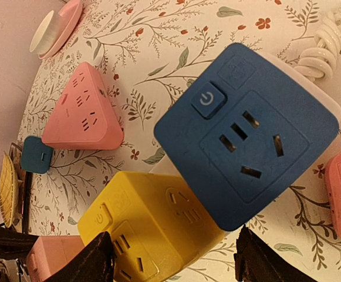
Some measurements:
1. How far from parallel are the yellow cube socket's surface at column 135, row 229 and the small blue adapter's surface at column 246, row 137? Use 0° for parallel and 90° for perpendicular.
2 deg.
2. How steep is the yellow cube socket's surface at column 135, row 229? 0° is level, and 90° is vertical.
1 deg.
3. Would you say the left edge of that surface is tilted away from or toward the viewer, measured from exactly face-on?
Away.
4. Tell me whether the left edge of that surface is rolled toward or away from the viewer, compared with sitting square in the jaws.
Away.
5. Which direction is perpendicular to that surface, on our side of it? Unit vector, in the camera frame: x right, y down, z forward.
x=-0.51, y=-0.20, z=-0.83
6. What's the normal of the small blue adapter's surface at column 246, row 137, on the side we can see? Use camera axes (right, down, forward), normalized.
x=-0.54, y=-0.17, z=-0.82
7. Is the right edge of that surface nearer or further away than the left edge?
Nearer.
